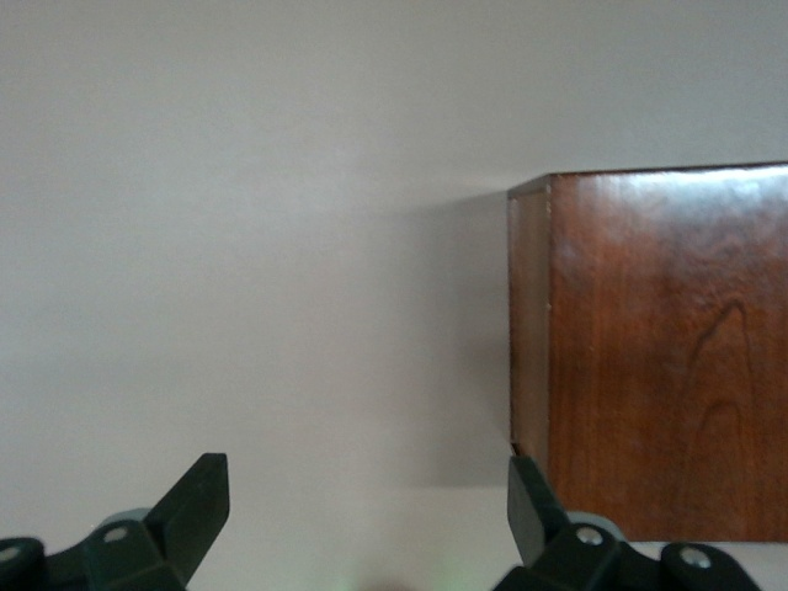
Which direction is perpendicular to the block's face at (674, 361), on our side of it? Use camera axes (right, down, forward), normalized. x=-0.07, y=0.15, z=-0.99
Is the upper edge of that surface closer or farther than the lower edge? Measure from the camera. Closer.
